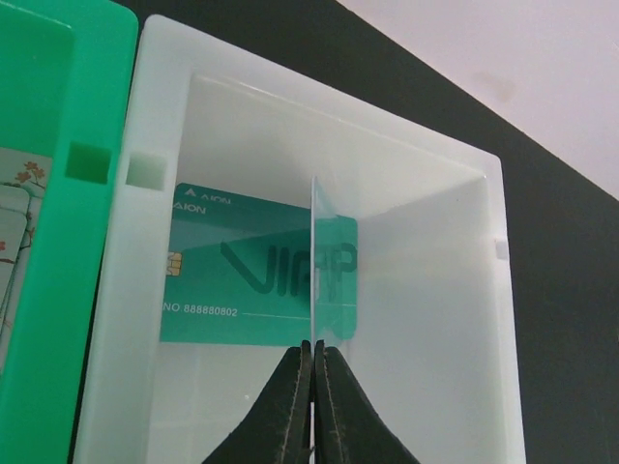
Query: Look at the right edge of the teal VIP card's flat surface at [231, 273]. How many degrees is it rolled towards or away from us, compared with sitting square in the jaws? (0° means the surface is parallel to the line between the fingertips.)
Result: Away by 31 degrees.
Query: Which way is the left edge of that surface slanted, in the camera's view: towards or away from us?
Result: Towards.
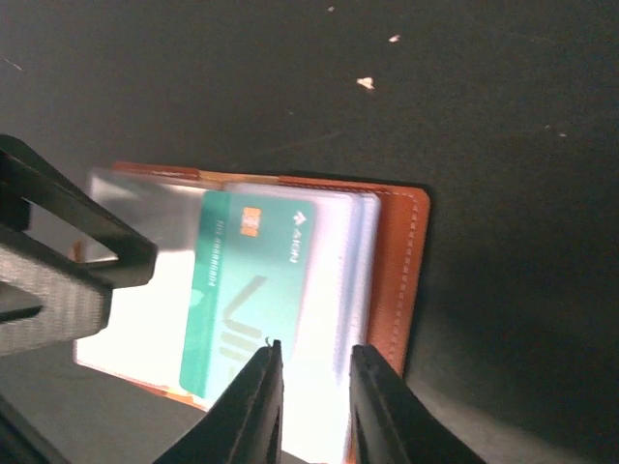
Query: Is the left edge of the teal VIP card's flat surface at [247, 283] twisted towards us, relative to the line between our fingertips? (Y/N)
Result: N
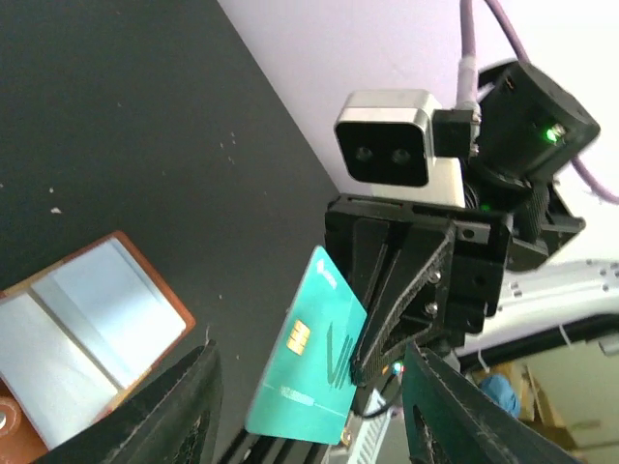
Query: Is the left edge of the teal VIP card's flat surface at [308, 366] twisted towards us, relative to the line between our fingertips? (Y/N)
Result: Y
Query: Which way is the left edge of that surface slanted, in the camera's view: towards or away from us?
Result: Towards.
